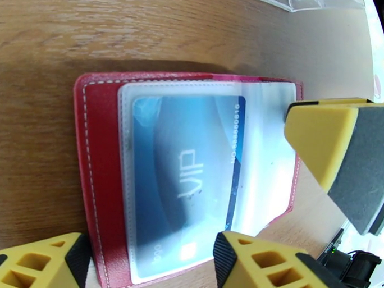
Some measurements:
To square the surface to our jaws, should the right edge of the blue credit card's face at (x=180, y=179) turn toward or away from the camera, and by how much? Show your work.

Normal (right, down, forward): (0.55, 0.21, -0.81)
Line between the fingertips: (0.99, 0.00, 0.16)
Result: Turn it toward the camera by 24 deg.

